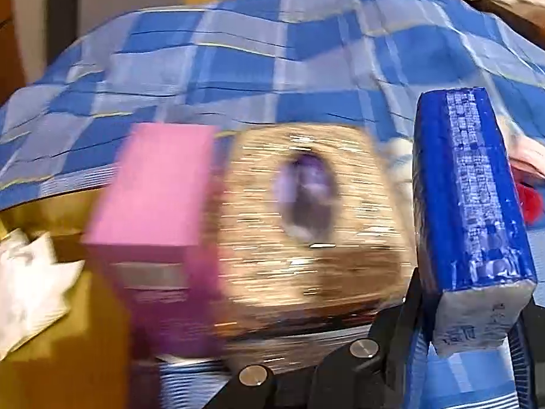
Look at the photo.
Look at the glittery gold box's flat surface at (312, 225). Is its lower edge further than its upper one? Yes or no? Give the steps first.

Normal (right, down, forward): [-0.09, -0.71, -0.70]
Result: No.

